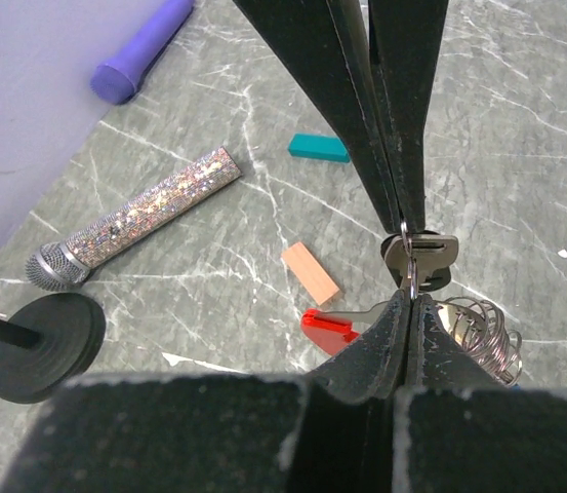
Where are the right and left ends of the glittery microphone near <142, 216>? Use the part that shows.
<232, 159> and <34, 285>
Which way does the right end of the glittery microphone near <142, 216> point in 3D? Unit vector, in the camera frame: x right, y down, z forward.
(0.80, -0.60, 0.03)
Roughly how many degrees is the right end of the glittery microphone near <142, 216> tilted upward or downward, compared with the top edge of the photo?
32° upward.
